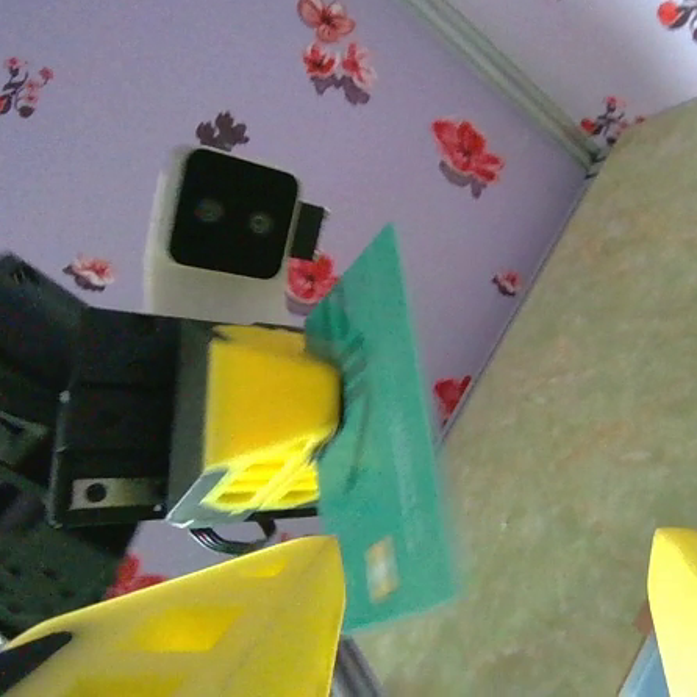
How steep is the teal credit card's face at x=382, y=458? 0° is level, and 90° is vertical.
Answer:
26°.
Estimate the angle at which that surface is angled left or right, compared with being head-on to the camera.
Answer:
Left by 60°.
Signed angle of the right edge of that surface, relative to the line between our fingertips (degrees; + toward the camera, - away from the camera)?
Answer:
49
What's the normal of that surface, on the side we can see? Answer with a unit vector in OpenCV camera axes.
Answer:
[-0.89, -0.13, -0.45]
